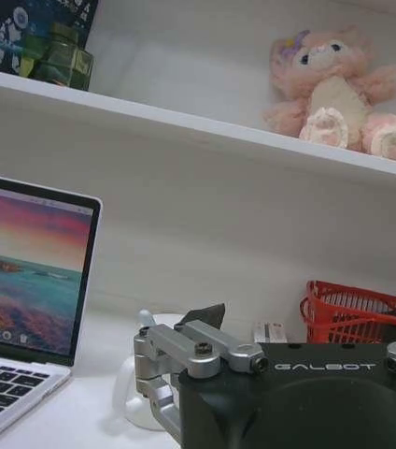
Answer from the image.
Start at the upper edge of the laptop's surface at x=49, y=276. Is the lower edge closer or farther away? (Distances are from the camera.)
farther away

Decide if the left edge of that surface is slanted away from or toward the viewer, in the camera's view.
away from the viewer

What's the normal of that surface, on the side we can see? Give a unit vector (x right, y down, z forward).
(-0.24, 0.07, -0.97)

